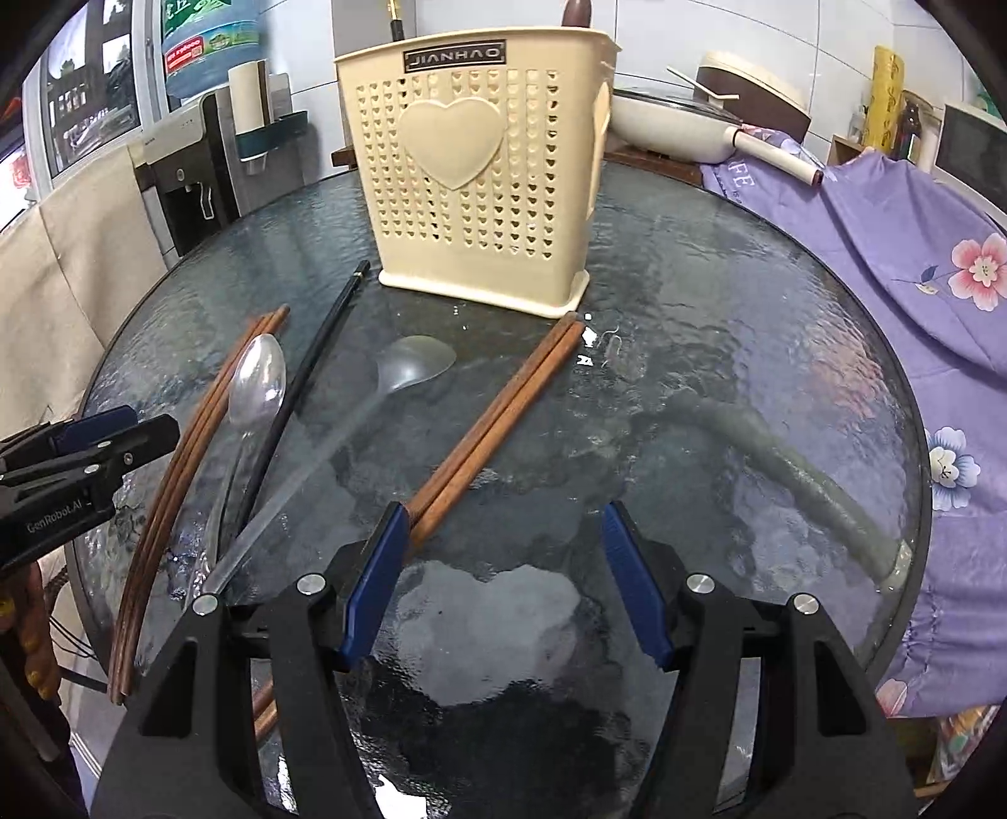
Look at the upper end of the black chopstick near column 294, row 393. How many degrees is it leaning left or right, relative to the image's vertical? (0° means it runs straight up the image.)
right by 26 degrees
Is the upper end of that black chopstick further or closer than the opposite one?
further
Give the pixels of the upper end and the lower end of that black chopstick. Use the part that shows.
column 369, row 261 and column 237, row 533
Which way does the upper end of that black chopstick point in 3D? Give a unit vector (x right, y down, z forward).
(0.05, -0.77, 0.64)
